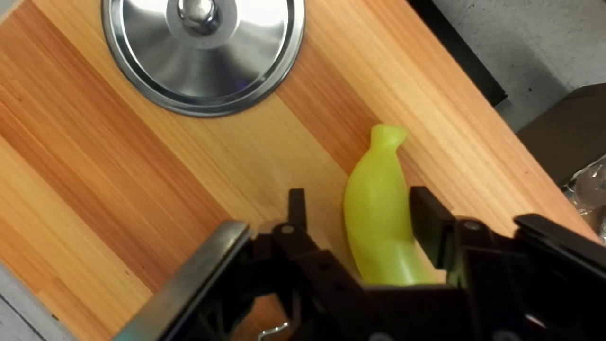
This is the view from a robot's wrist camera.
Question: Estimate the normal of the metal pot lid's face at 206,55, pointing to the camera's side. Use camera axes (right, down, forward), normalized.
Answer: (-0.01, 0.12, -0.99)

